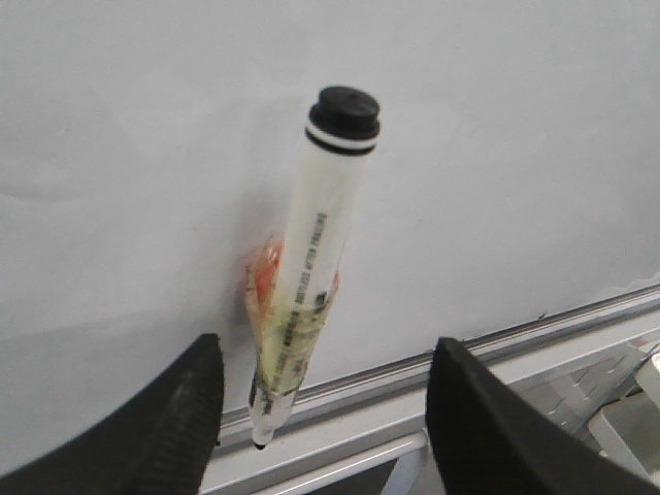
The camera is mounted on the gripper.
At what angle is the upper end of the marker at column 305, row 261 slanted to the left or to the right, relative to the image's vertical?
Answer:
right by 14 deg
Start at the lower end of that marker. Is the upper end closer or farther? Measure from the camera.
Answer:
closer
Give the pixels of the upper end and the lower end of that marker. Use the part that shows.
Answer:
column 349, row 87 and column 257, row 447
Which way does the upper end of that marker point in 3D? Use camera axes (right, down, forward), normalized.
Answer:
(0.22, -0.74, -0.63)
